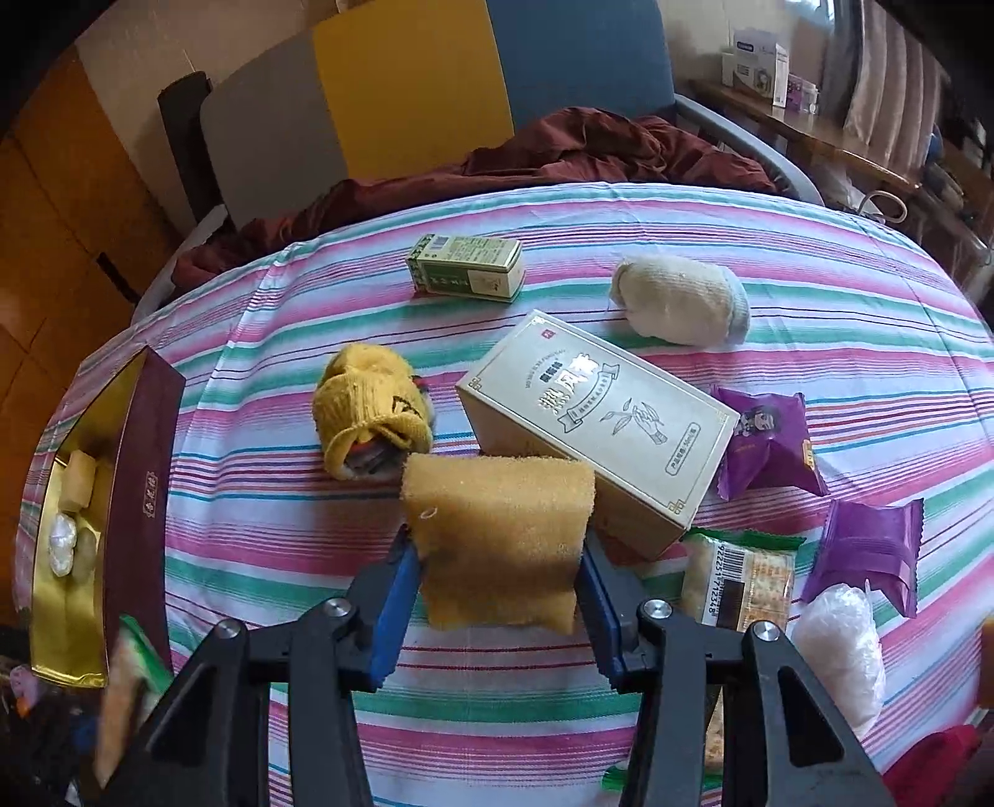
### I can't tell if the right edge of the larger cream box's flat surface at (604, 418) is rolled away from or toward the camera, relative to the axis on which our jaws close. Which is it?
Toward.

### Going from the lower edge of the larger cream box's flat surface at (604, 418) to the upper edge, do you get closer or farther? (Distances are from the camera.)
Farther.

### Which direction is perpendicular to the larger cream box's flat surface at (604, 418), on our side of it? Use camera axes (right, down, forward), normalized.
(-0.14, -0.56, -0.81)

